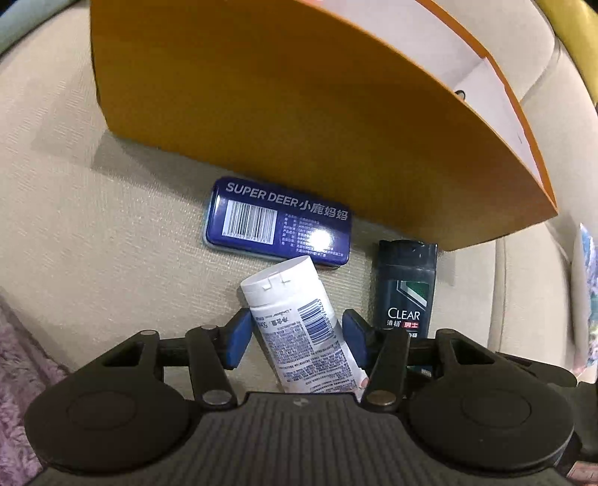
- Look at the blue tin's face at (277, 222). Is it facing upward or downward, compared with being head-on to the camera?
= up
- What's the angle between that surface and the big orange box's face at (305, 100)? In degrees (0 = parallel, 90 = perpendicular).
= 89°
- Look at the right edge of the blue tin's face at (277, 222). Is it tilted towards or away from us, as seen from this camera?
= away
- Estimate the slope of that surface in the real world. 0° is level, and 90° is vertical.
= 3°
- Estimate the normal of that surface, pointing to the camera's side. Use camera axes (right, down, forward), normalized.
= (0.36, -0.17, -0.92)
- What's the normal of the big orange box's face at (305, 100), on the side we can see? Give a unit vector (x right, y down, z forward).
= (-0.17, 0.95, -0.26)
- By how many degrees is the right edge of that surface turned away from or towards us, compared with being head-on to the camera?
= 13° towards
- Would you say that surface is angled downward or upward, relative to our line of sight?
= down
